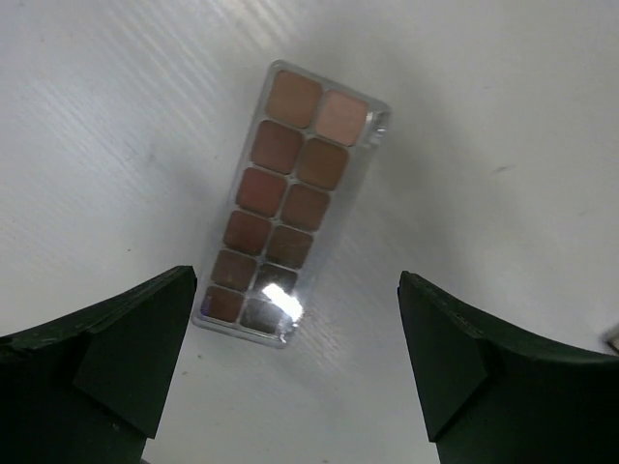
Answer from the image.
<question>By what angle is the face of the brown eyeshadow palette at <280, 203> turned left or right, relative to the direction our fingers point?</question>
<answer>Right by 5 degrees.</answer>
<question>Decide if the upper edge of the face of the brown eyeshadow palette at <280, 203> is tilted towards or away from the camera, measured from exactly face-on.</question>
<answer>Towards.</answer>
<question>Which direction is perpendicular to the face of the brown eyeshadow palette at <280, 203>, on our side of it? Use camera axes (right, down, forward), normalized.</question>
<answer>x=0.06, y=0.38, z=-0.92</answer>
